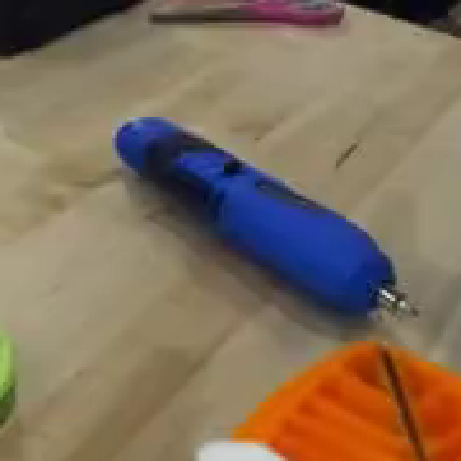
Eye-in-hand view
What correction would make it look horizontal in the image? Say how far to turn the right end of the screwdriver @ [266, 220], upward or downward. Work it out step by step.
Ends: right [413, 316]; left [122, 124]
Result: turn it upward by 33°
